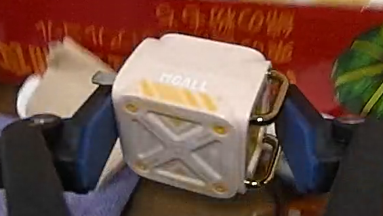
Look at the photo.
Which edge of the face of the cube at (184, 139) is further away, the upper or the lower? Lower
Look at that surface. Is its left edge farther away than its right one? Yes
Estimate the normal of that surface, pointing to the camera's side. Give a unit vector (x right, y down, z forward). [-0.29, 0.67, -0.69]
